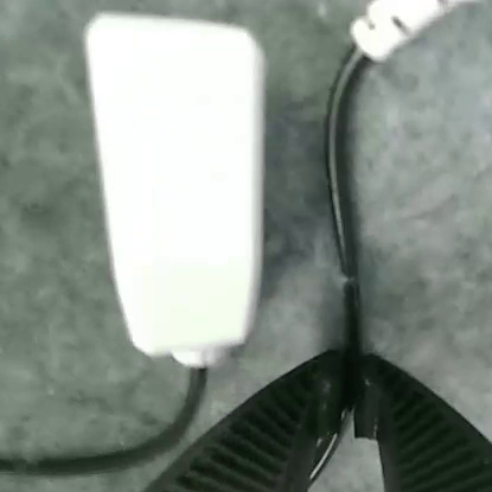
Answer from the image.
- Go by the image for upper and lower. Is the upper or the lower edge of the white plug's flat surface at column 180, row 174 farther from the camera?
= Lower
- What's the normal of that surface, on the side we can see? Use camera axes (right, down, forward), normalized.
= x=0.08, y=0.36, z=-0.93
